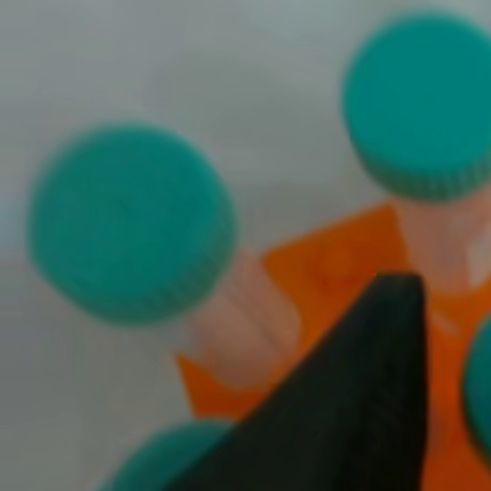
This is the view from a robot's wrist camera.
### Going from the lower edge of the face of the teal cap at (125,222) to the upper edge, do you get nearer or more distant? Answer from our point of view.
more distant

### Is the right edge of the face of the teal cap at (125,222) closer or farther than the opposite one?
closer

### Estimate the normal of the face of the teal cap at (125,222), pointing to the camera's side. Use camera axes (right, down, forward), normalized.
[-0.20, -0.31, -0.93]

